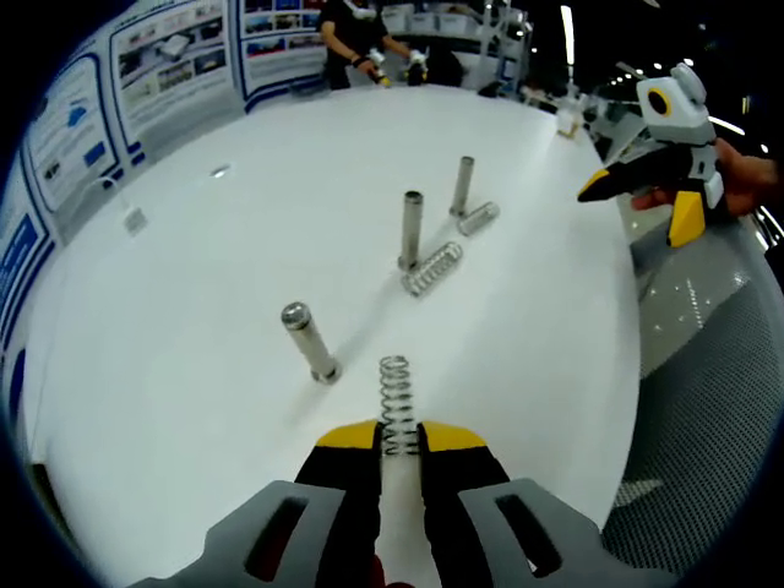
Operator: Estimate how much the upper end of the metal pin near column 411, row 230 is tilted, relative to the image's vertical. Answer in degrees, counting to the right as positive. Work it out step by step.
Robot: Ends: upper column 414, row 191; lower column 407, row 270
Result: 5
